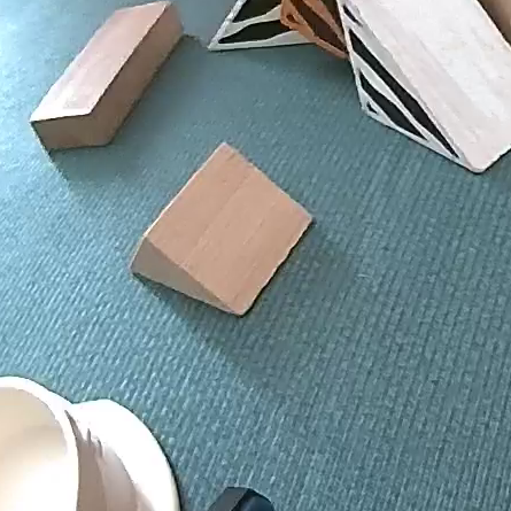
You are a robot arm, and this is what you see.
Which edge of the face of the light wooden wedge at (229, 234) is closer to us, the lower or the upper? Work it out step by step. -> Normal (right, down, forward): [0.26, -0.27, -0.93]
Result: the lower edge
